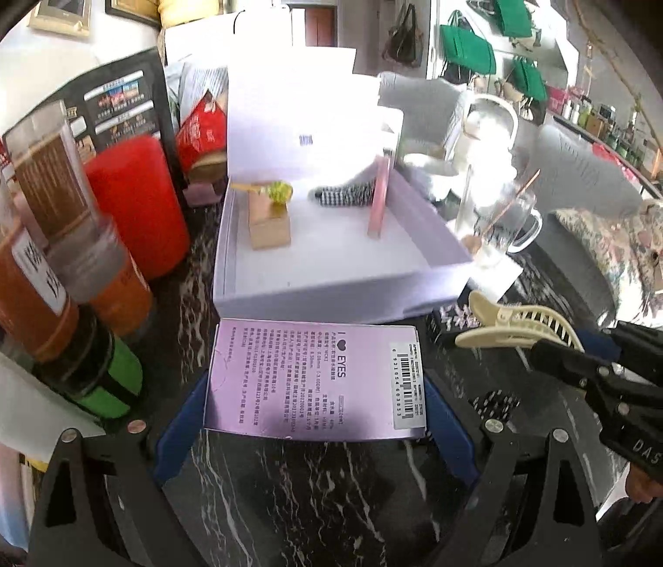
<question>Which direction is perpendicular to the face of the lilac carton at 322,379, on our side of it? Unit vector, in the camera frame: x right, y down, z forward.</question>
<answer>[0.08, -0.52, -0.85]</answer>
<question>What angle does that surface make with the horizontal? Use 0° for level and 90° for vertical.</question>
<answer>11 degrees</answer>
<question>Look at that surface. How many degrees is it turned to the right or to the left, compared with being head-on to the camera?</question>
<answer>Right by 3 degrees</answer>
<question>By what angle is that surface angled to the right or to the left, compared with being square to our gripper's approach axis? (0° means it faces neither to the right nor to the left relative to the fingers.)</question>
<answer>0 degrees</answer>
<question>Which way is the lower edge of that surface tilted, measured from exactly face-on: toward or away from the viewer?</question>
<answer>Toward</answer>
